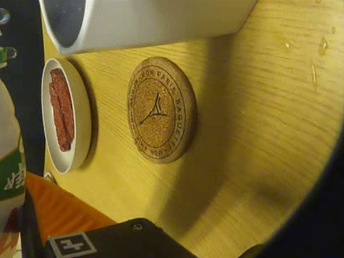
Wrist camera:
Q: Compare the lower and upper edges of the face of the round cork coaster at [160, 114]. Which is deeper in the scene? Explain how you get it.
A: Normal (right, down, forward): [-0.80, 0.17, -0.57]
Result: The lower edge
